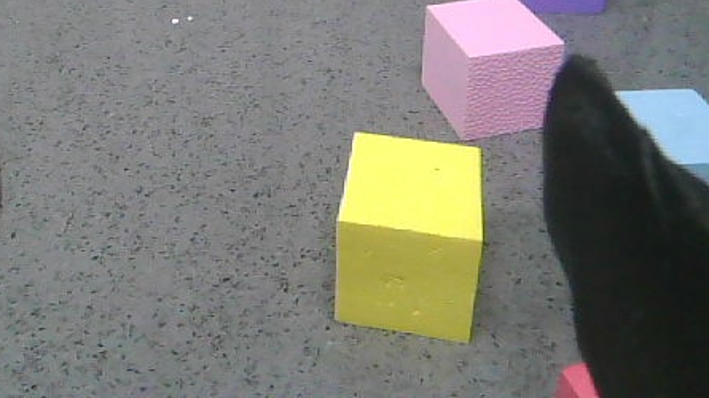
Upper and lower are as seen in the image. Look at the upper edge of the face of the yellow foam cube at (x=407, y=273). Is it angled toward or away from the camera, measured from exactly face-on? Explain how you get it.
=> Normal (right, down, forward): [-0.14, 0.68, -0.72]
Result: toward the camera
